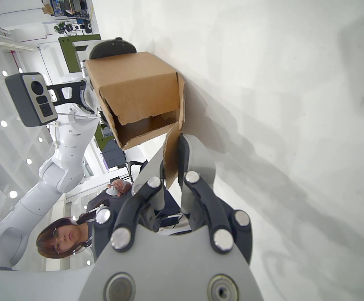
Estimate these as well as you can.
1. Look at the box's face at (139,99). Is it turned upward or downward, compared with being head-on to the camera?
Downward
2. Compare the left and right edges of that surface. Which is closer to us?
The left edge
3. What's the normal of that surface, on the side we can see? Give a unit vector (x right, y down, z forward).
[0.49, 0.50, -0.71]
